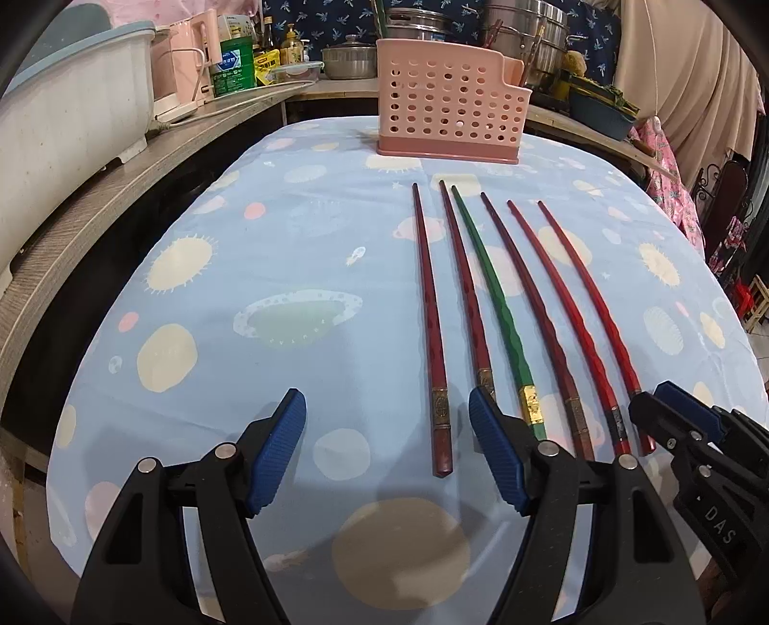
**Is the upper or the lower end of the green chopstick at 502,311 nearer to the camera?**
lower

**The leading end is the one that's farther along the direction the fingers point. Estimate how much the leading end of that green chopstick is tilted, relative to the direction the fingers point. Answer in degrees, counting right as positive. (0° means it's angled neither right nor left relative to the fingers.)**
-1

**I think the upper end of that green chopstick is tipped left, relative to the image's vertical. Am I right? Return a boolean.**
true

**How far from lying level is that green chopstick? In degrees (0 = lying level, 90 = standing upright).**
0°

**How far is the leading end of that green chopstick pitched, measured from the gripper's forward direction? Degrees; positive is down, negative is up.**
-35

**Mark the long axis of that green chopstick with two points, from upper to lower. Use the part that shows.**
452,186 and 537,440

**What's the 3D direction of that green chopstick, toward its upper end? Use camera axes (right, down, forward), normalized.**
[-0.02, -0.77, 0.63]

